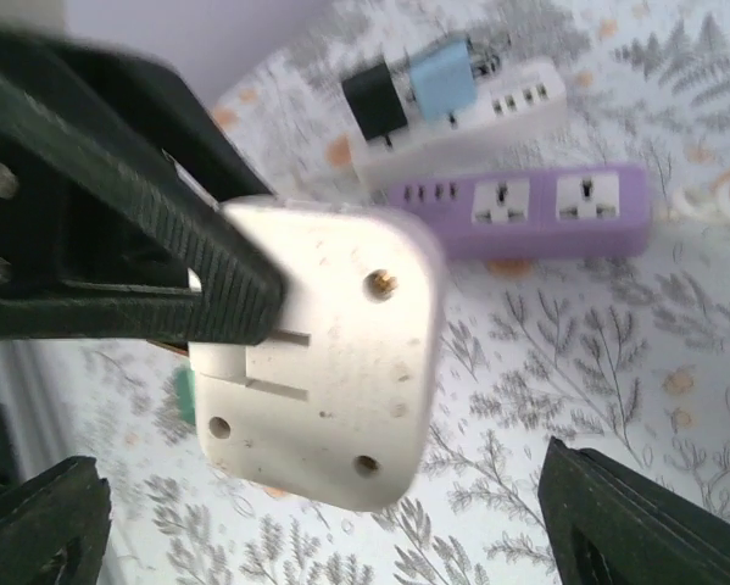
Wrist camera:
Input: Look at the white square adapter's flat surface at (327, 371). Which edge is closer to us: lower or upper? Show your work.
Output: Normal (right, down, forward): x=-0.29, y=0.26, z=-0.92
Result: The upper edge.
